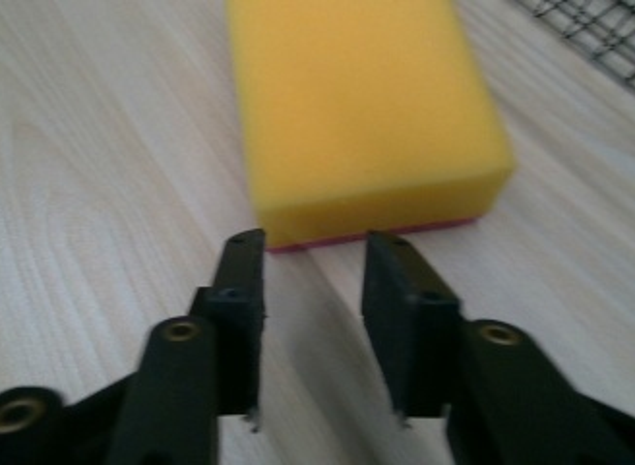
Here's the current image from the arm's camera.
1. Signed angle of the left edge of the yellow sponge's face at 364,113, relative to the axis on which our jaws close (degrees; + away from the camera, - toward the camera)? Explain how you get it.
Normal (right, down, forward): [0.00, -0.35, -0.94]
Line between the fingertips: [0.99, 0.01, 0.11]
Result: 6
